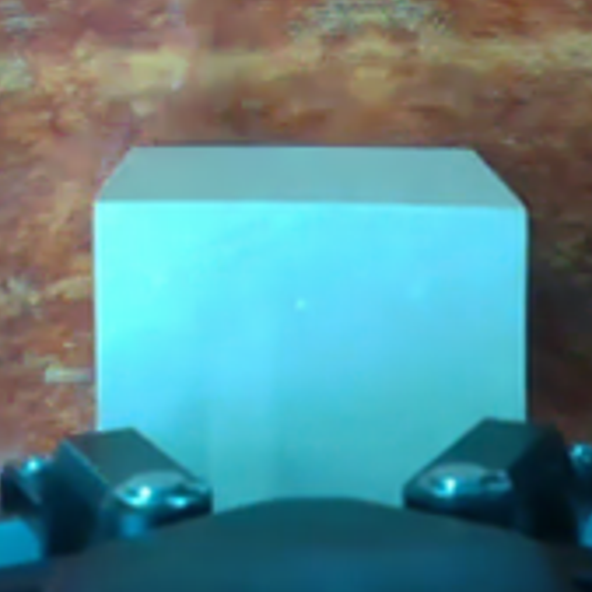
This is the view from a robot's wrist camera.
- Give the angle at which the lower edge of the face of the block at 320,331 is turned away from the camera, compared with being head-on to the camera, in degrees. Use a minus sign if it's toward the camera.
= 12
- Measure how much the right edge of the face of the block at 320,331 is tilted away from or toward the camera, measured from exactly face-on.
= Toward by 2 degrees.
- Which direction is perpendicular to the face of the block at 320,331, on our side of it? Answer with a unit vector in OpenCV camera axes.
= x=-0.04, y=0.19, z=-0.98
